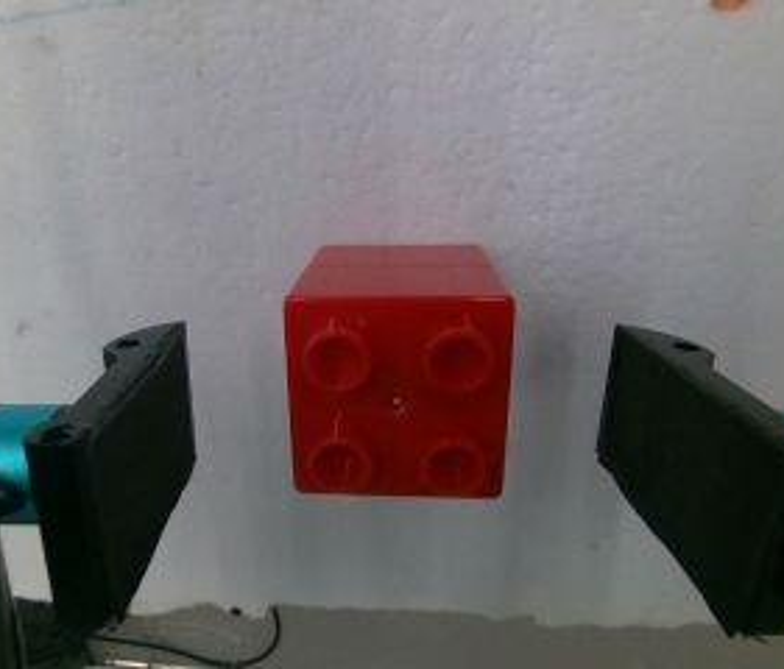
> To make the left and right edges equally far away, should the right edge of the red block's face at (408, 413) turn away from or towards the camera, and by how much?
turn it towards the camera by 1 degree
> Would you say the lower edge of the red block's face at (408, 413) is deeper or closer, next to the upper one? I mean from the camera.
deeper
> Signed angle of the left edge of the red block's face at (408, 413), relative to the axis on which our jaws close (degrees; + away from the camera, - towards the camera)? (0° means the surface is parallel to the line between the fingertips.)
5
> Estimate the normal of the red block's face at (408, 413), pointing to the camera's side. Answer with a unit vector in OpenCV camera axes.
[-0.01, 0.29, -0.96]
